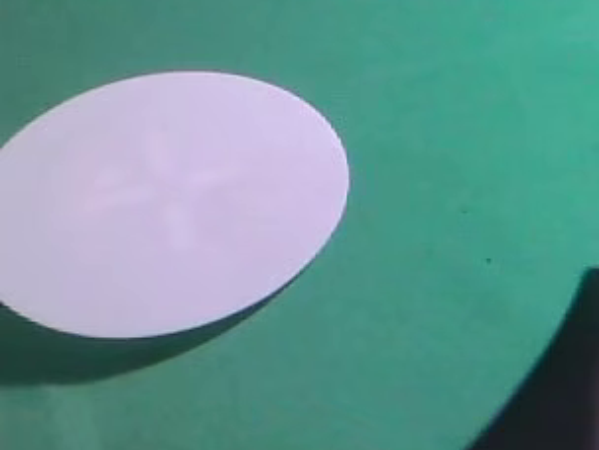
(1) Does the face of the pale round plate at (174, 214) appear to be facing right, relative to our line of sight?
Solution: no
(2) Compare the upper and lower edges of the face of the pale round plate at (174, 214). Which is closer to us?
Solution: the lower edge
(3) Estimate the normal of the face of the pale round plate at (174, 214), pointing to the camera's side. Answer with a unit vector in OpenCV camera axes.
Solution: [-0.14, -0.64, -0.76]
